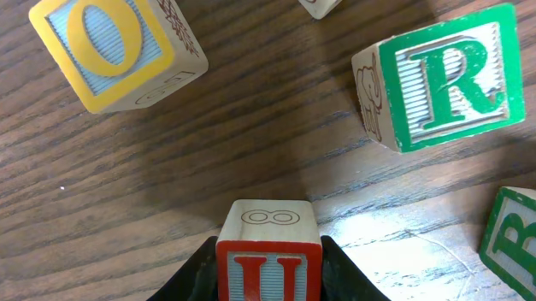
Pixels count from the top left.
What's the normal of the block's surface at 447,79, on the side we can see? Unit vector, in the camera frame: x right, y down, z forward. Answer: x=-0.05, y=0.22, z=-0.97
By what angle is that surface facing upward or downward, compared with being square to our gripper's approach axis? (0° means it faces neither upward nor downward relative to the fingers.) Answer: 13° up
